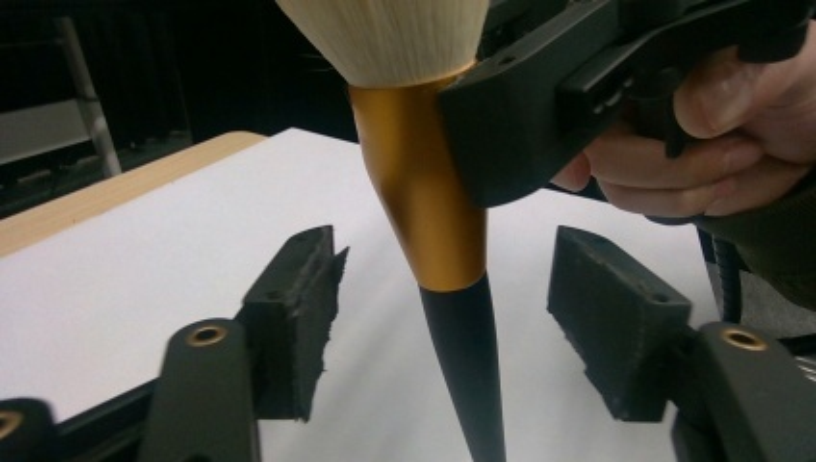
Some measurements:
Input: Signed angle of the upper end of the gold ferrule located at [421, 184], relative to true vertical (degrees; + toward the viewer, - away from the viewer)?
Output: 2
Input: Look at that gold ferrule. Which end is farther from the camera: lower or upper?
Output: lower
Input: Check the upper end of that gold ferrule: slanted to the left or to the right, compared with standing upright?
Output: left
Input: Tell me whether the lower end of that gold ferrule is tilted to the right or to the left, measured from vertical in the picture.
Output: right
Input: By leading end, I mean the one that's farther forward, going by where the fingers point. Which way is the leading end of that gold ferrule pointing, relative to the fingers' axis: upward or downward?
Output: down
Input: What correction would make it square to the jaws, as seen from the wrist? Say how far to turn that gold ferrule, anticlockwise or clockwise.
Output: turn it clockwise by 20°
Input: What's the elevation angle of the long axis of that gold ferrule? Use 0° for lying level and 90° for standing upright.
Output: 66°
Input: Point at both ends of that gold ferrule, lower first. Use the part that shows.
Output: [460, 288] and [380, 75]
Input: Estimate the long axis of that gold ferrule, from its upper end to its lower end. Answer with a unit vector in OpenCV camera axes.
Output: (0.34, 0.79, 0.52)
